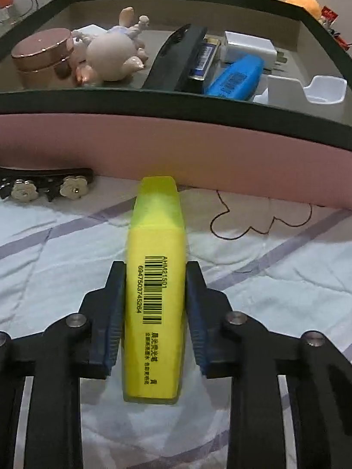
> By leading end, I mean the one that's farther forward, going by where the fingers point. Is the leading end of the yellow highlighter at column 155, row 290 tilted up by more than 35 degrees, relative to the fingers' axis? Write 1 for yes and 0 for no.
1
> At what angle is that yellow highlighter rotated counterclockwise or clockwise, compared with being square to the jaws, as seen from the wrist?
1 degree clockwise
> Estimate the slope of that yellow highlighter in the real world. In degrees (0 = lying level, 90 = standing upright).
6 degrees
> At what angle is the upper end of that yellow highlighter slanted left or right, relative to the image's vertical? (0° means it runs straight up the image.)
1 degree right
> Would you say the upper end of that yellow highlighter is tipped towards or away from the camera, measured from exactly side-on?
Away from the camera
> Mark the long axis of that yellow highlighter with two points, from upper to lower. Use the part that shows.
column 157, row 176 and column 152, row 401
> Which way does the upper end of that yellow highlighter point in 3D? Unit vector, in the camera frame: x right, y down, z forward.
x=-0.01, y=-0.94, z=0.34
